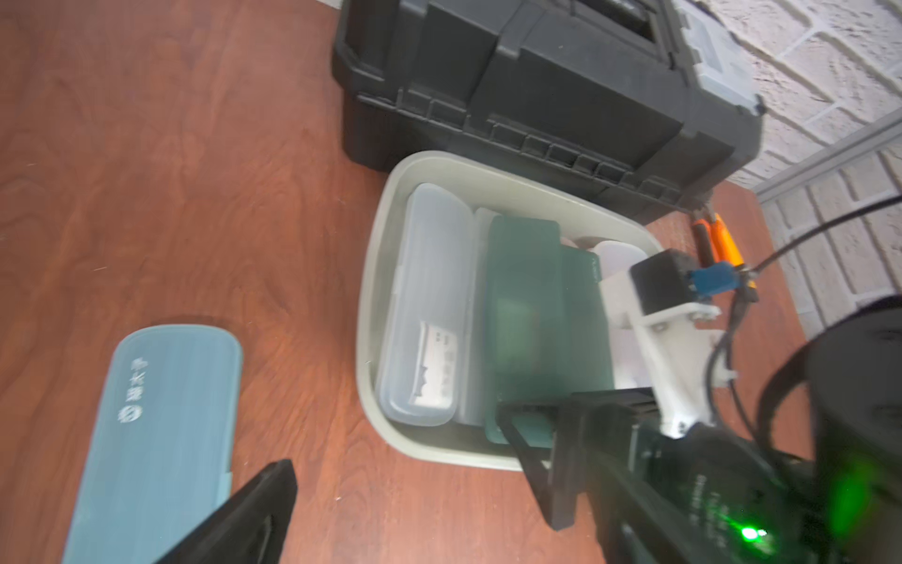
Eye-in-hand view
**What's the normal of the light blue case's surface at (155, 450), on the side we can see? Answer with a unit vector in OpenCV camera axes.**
x=0.37, y=-0.32, z=-0.87

